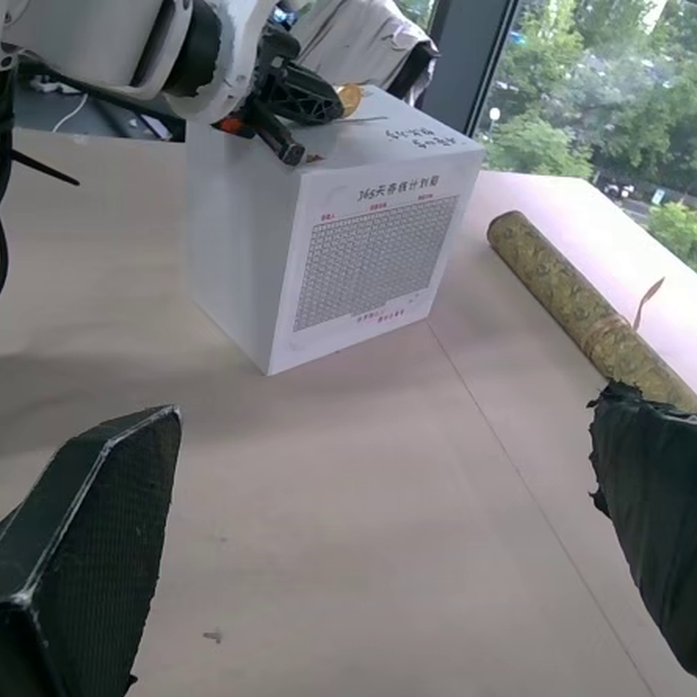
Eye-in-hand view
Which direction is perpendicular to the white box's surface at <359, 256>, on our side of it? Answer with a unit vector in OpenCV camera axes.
[0.66, 0.50, -0.56]
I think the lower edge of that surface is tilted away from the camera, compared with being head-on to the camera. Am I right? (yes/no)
yes
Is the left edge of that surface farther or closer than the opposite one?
closer
